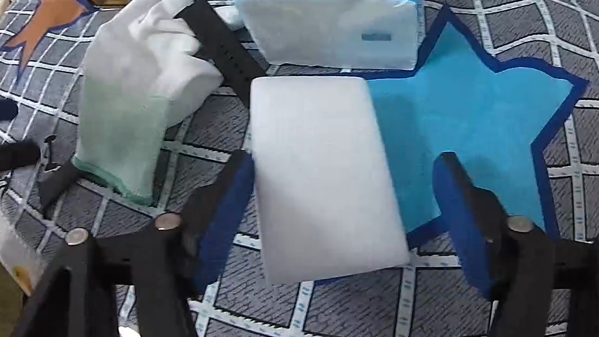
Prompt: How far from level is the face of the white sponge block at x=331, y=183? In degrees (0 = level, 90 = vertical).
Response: 9 degrees

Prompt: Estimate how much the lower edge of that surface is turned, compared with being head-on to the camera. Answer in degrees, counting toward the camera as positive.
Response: 16

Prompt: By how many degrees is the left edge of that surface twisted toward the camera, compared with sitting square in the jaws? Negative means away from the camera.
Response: 4

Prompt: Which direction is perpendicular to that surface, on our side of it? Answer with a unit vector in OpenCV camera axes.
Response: x=-0.05, y=-0.33, z=-0.94

